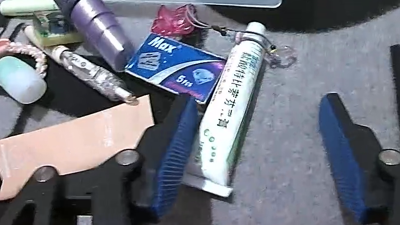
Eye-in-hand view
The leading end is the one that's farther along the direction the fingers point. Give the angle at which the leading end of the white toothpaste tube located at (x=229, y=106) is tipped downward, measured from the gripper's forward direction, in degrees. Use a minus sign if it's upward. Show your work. Ends: upper (x=256, y=22); lower (x=203, y=190)
Axis, lower to upper (right, down, forward): [0.33, -0.90, 0.28]
Fingers: [0.17, -0.52, 0.84]
Result: -39
